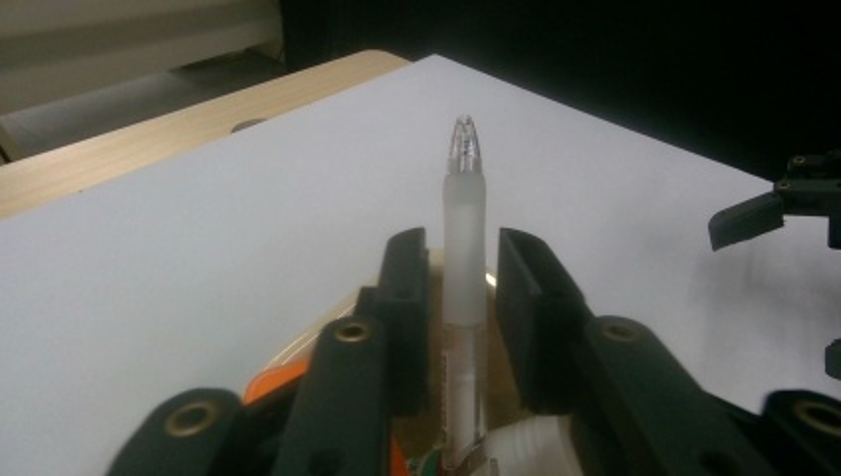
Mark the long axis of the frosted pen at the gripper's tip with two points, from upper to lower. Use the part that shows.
(x=467, y=117) and (x=467, y=474)

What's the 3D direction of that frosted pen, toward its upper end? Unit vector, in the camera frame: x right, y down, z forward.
[0.01, -0.99, 0.13]

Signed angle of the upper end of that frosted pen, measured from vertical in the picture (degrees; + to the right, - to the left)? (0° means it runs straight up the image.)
0

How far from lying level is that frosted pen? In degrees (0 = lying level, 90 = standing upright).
39 deg

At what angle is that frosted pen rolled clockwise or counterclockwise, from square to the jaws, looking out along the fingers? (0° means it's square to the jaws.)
1 deg clockwise

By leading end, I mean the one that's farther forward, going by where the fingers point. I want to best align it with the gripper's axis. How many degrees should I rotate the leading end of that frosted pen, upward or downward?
turn it 65 deg downward

